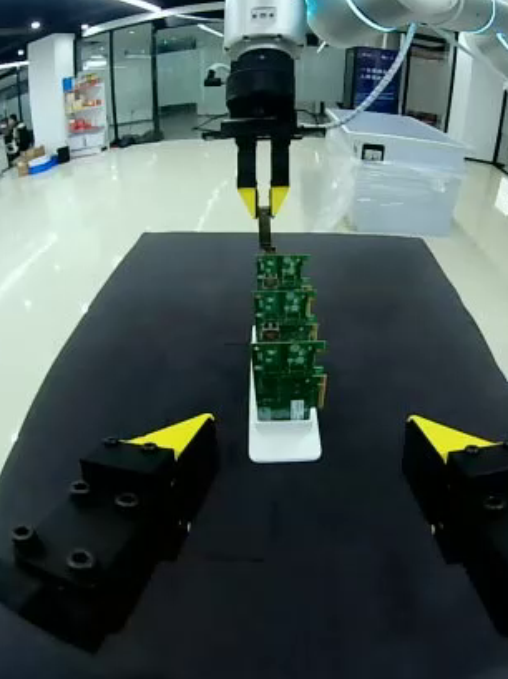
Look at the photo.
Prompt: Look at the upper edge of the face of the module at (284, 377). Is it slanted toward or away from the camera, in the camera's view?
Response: Toward.

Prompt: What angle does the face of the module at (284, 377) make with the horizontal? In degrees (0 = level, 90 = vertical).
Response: 88 degrees.

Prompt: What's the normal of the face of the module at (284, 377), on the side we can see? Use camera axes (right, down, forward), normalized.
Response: [-0.02, 0.66, -0.76]

